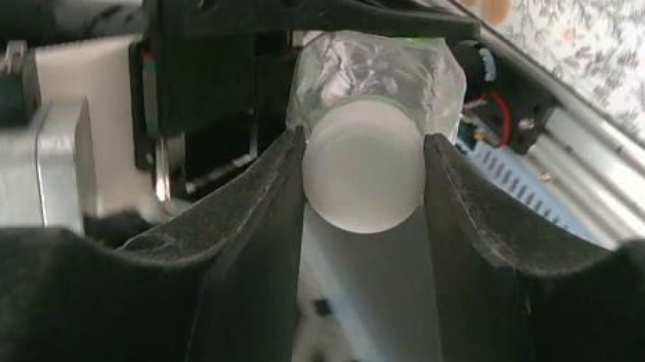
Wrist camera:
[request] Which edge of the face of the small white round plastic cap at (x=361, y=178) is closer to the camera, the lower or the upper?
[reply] upper
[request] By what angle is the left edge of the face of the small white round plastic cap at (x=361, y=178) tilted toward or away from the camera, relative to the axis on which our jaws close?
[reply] toward by 5°
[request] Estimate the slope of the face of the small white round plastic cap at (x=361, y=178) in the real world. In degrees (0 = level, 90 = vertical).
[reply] 61°
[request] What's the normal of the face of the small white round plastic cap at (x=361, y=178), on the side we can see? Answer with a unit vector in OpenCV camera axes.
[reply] [0.00, 0.32, -0.95]
